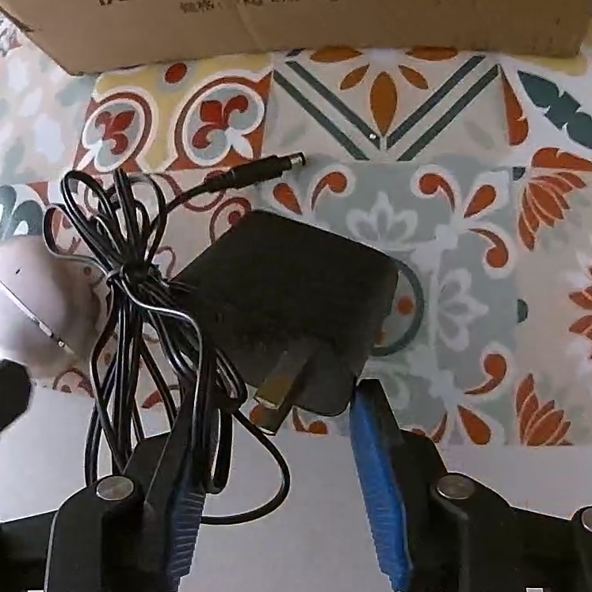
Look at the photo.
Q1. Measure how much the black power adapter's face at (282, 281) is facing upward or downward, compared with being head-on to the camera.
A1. upward by 49°

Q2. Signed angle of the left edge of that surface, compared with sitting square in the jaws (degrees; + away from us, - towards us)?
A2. 2

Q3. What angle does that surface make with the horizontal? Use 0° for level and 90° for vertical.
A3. 38°

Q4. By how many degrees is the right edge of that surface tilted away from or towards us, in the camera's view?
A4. towards us by 3°

